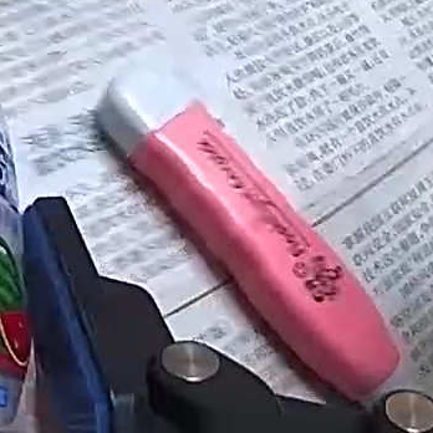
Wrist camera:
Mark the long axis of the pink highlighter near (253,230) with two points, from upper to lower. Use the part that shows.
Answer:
(113,77) and (385,385)
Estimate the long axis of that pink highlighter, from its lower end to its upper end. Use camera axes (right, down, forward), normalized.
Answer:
[-0.67, -0.74, 0.05]
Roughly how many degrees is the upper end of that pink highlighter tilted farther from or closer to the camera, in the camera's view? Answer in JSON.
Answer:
{"direction": "none", "degrees": 0}
